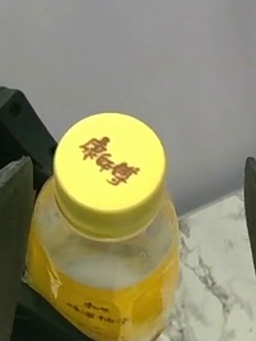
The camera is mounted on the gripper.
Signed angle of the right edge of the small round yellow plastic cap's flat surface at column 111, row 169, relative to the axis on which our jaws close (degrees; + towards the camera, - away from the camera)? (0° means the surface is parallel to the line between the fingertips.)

1

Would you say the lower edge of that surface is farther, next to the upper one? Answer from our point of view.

No

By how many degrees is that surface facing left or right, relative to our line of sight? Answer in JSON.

{"direction": "left", "degrees": 7}

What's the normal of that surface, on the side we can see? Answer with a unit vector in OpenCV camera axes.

(-0.09, -0.43, -0.90)

